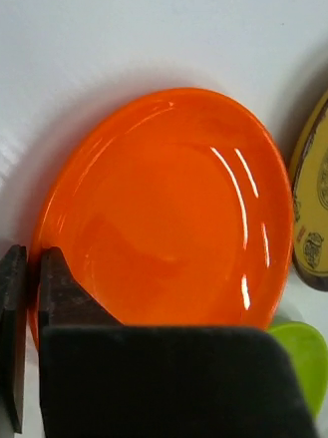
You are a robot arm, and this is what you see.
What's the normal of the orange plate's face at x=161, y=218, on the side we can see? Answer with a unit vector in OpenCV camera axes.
x=0.65, y=0.25, z=-0.72

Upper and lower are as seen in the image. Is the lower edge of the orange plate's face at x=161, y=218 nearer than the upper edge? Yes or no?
no

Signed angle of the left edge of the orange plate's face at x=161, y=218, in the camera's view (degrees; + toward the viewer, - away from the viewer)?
42

